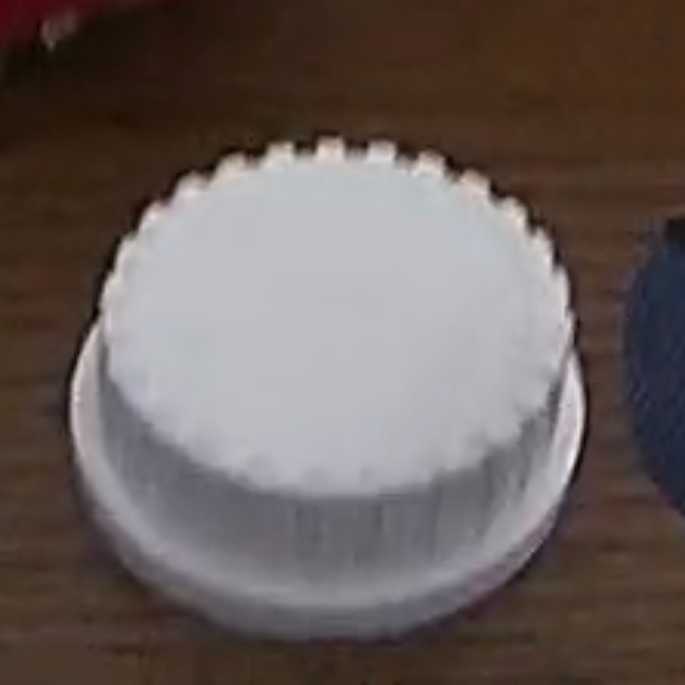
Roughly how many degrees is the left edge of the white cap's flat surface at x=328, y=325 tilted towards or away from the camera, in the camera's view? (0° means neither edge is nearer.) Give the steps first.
Normal (right, down, forward): x=0.07, y=-0.64, z=-0.77
Result: 5° towards.
